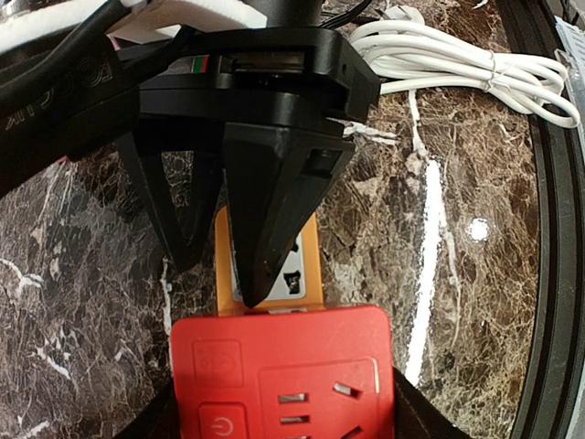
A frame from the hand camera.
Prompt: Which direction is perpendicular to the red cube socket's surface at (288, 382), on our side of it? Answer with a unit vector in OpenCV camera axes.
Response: (0.03, -0.28, -0.96)

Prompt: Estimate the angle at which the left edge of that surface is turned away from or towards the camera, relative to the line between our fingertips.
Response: Towards the camera by 2°.

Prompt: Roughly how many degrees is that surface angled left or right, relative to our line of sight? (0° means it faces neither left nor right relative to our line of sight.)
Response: Right by 1°.

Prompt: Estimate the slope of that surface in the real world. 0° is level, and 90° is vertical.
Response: 6°.

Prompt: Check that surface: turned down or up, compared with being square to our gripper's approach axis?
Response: Up.

